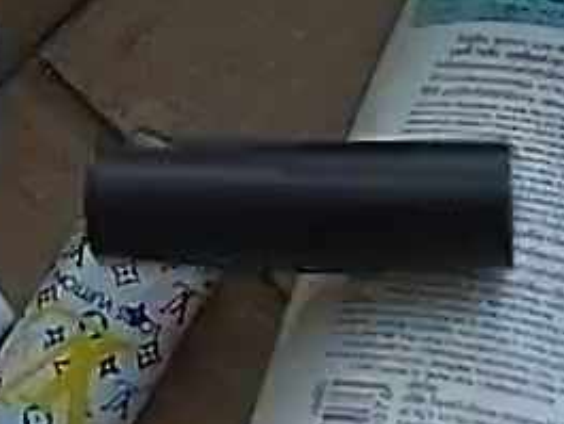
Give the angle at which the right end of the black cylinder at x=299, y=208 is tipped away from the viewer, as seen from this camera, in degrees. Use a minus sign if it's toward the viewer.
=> -3
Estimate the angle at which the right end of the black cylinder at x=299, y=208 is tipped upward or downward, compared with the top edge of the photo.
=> 0°
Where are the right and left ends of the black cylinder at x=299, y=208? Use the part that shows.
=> x=515, y=204 and x=83, y=202
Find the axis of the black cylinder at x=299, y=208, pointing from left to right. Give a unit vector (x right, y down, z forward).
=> x=1.00, y=0.01, z=-0.07
